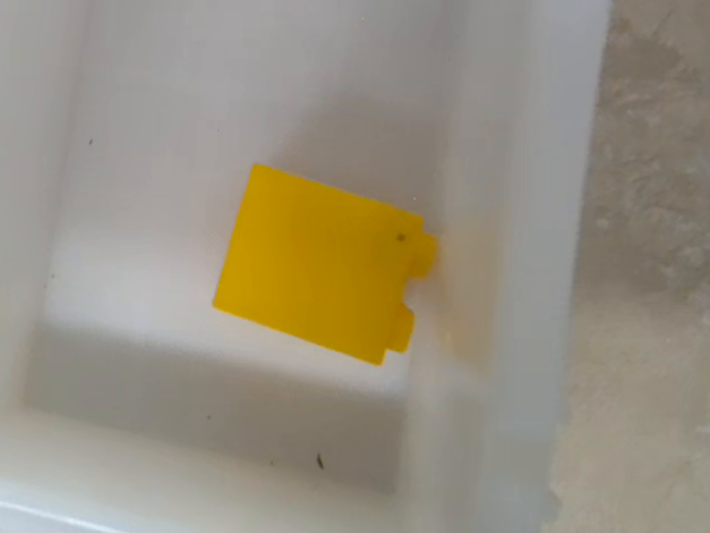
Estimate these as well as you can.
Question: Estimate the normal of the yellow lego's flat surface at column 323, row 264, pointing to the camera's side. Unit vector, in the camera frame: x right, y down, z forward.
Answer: x=0.05, y=0.06, z=-1.00

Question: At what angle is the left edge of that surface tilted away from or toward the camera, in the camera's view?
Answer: 1° toward.

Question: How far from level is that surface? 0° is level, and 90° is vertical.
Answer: 2°.

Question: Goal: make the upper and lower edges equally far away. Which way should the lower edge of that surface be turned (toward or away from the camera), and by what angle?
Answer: Turn it 3° toward the camera.

